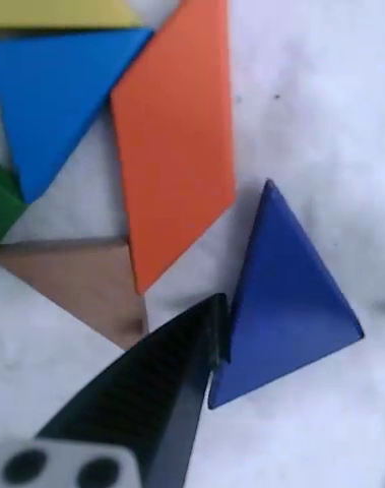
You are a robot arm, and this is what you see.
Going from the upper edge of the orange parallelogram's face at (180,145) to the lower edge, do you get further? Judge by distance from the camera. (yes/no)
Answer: yes
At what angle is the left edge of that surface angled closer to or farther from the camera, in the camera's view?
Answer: farther by 10°
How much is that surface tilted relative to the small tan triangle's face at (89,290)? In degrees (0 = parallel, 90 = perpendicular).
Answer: 6°
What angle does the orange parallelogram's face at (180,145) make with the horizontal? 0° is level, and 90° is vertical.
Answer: 2°
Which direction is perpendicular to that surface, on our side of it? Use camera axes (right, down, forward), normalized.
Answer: [-0.14, 0.39, -0.91]
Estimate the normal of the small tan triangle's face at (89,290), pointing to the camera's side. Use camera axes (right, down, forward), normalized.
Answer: [-0.04, 0.35, -0.94]
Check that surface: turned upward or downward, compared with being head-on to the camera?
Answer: down
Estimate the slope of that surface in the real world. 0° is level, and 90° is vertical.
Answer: 5°
